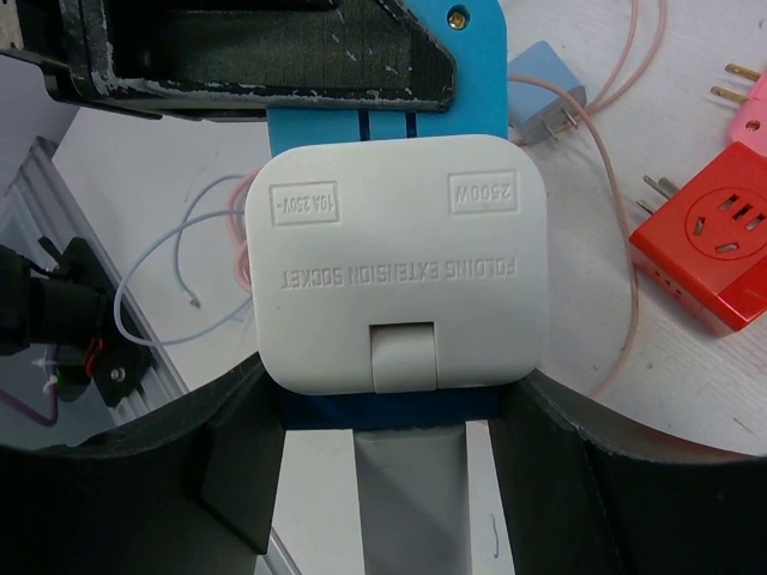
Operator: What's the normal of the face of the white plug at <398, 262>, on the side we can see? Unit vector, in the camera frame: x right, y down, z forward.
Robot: [-0.03, 0.05, -1.00]
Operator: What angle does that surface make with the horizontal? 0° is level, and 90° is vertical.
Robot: 30°.
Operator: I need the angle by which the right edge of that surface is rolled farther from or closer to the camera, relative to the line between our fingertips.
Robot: 0°.
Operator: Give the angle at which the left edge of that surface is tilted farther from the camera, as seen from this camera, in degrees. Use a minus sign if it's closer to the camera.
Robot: 0
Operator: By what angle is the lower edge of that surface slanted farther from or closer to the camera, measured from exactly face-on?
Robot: 0°.
